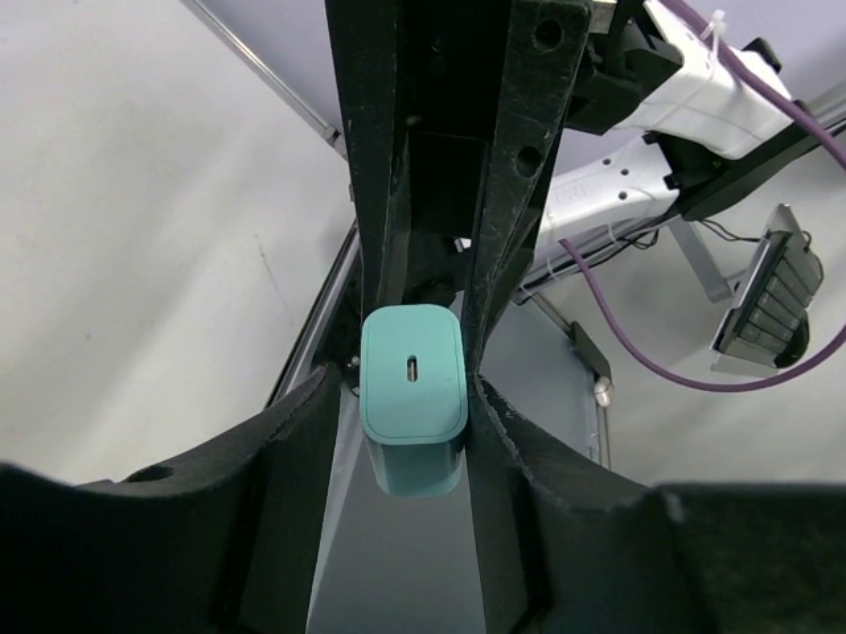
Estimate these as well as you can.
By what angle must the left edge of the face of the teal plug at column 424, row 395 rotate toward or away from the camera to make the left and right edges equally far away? turn it 1° away from the camera
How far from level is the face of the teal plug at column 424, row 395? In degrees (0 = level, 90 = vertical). 44°
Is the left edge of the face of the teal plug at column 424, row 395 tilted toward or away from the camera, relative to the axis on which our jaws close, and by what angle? 1° toward
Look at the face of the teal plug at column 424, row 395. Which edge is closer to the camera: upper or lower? lower
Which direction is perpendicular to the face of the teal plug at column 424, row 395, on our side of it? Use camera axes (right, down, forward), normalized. x=0.01, y=-0.61, z=-0.79
